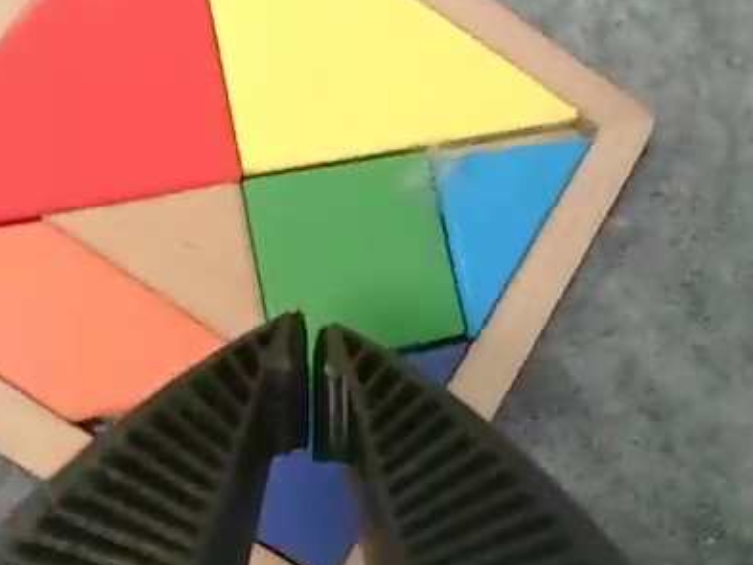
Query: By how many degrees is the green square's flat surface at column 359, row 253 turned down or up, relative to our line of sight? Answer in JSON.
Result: {"direction": "up", "degrees": 7}
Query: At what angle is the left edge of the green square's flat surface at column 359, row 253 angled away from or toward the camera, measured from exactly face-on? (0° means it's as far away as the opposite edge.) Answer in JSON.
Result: {"direction": "toward", "degrees": 11}
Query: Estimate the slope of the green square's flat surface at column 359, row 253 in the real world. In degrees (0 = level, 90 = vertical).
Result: 1°
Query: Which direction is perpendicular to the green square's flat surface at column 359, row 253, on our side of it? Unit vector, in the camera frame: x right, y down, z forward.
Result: [0.21, -0.09, -0.97]
